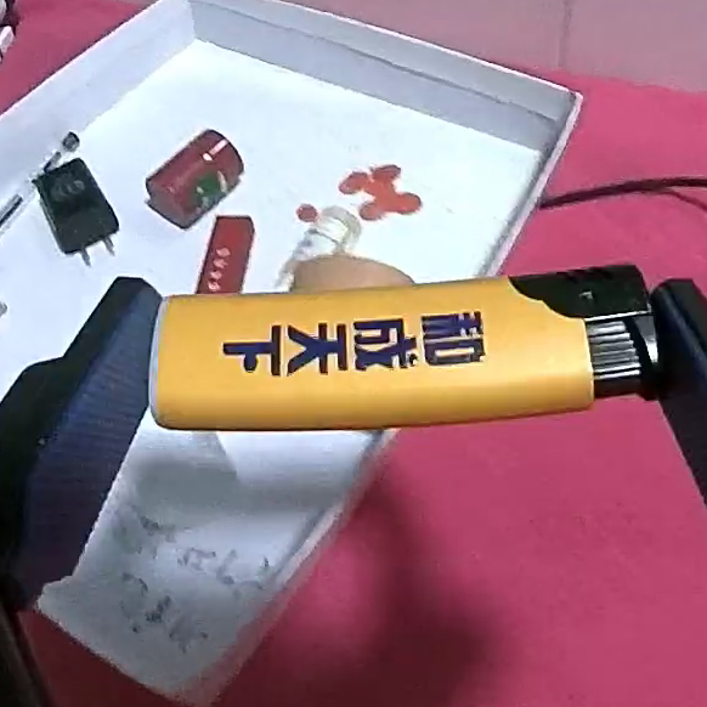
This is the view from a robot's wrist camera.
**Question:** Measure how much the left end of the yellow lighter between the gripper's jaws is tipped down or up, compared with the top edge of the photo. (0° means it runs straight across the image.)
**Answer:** down by 4°

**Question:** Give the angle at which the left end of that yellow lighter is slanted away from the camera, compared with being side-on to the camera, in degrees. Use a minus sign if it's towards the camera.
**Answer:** 0

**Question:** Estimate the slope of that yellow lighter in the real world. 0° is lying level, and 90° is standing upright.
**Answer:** 0°

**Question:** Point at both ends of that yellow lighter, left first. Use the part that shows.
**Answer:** (150, 364) and (653, 329)

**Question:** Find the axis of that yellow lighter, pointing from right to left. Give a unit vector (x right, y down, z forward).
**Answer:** (-1.00, 0.06, 0.06)

